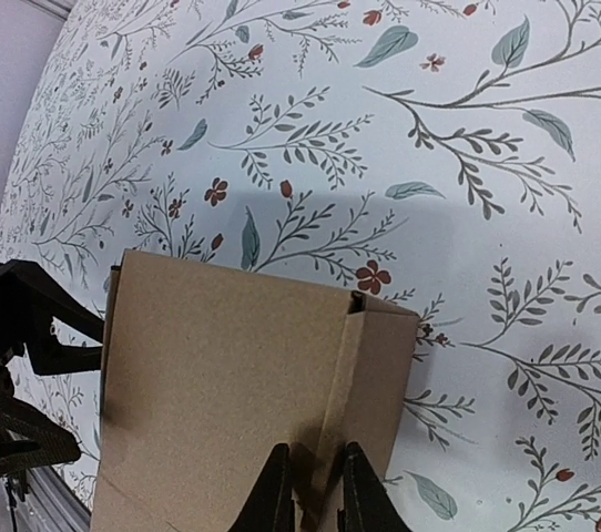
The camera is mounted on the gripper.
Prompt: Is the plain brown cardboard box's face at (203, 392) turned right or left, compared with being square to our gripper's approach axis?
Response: left

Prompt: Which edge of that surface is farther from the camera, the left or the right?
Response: the left edge

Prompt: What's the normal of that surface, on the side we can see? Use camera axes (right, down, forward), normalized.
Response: (-0.49, -0.14, -0.86)

